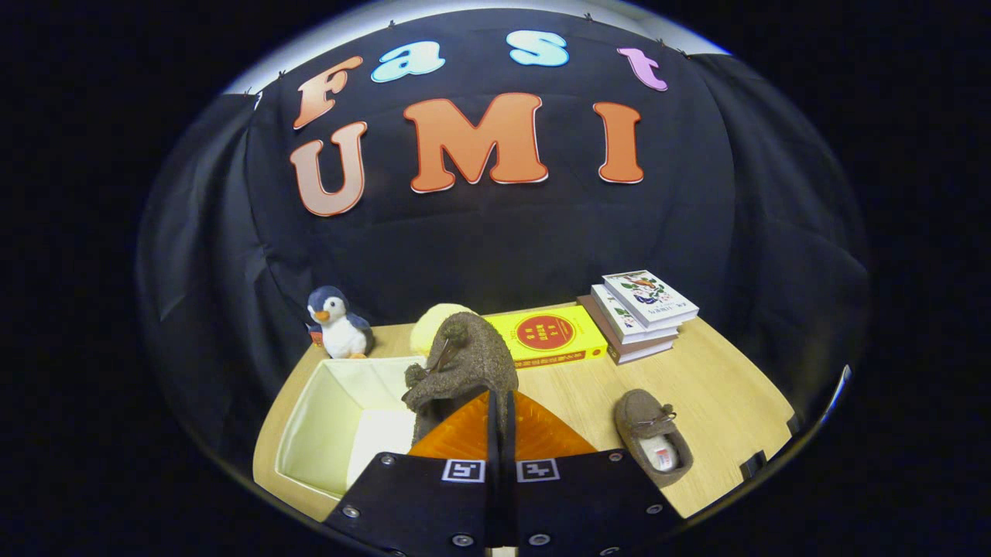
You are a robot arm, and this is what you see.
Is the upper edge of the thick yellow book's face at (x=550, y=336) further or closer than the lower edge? Further
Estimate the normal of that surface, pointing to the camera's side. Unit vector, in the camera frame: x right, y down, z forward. x=-0.10, y=-0.88, z=-0.46
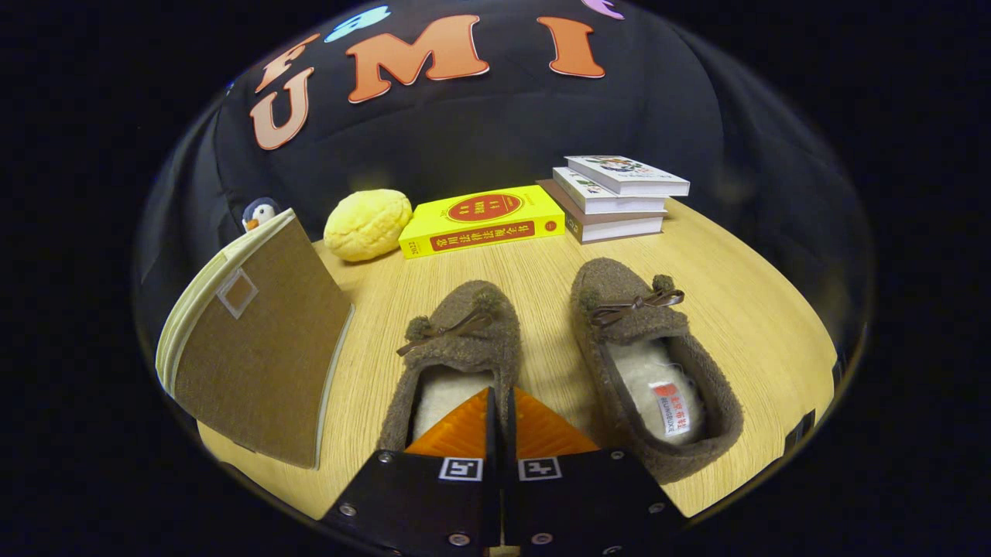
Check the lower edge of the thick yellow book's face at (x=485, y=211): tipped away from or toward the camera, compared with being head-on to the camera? Toward the camera
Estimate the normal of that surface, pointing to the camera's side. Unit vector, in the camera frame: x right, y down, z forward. x=-0.14, y=-0.75, z=-0.65
